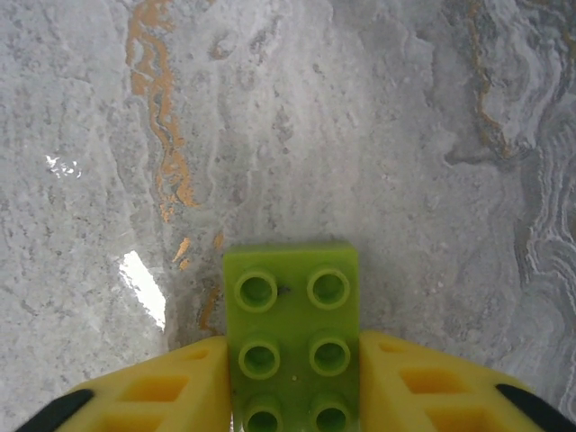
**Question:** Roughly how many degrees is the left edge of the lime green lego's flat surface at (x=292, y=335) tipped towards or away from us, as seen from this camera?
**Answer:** towards us by 2 degrees

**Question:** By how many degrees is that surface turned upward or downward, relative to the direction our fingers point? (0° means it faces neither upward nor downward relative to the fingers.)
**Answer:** upward by 19 degrees

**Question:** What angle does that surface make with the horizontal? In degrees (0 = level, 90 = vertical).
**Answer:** 1 degree

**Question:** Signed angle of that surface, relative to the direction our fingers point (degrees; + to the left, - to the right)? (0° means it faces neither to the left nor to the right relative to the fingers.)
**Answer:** -2

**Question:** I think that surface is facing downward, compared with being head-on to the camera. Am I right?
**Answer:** yes

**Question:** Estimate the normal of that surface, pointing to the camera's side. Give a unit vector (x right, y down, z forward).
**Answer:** x=0.02, y=0.11, z=-0.99

